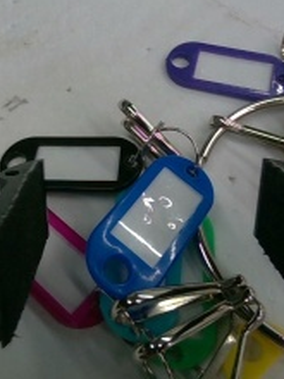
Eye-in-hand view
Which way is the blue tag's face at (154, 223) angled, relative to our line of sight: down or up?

Up.

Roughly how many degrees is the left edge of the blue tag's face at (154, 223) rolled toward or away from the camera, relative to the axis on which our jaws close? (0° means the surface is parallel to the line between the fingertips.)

Toward the camera by 12 deg.

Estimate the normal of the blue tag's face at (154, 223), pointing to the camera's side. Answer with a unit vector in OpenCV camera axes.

x=0.29, y=-0.43, z=-0.86

